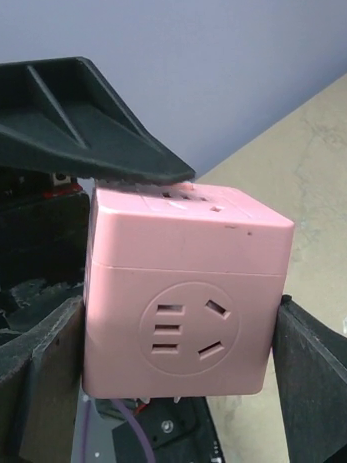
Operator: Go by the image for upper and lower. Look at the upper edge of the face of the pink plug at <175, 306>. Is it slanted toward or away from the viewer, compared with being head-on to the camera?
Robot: Toward.
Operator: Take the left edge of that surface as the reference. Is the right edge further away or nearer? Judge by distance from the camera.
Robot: Further away.
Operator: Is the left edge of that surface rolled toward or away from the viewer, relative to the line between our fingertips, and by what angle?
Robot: 11° toward.
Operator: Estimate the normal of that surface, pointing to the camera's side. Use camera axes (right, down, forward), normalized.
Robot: x=0.17, y=0.22, z=-0.96
